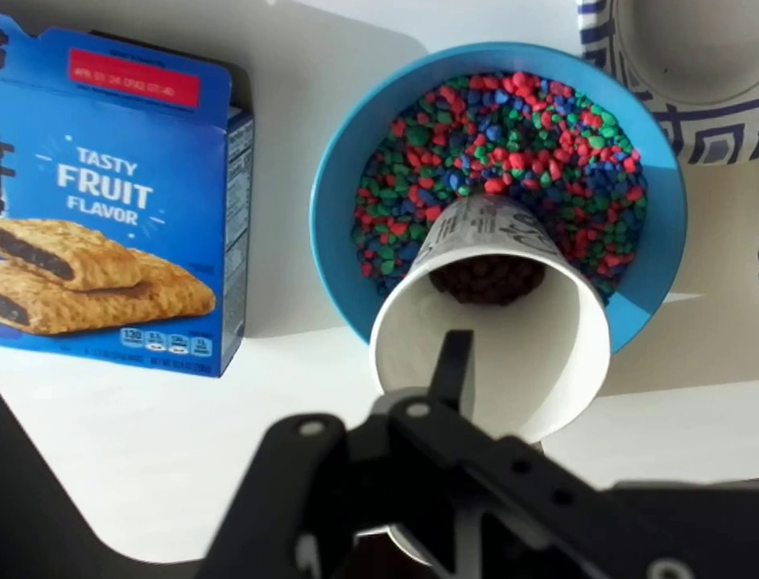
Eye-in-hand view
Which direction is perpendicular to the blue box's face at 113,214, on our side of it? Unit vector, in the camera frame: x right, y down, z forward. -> [-0.10, 0.47, -0.88]
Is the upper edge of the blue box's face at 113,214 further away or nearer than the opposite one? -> Nearer.
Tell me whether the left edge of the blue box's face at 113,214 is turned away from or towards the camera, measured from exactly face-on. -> Away.
